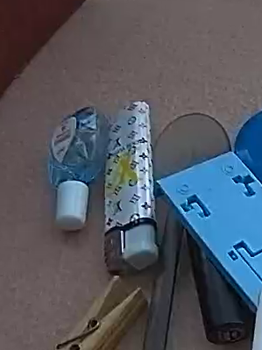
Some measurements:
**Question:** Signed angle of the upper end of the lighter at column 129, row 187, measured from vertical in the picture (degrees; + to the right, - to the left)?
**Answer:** 1

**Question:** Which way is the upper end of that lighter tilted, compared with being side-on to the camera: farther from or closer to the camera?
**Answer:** Farther from the camera.

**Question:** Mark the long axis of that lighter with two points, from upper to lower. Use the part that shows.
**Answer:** column 131, row 101 and column 130, row 272

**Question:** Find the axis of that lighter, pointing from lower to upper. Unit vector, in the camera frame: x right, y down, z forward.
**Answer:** (0.00, -0.77, 0.63)

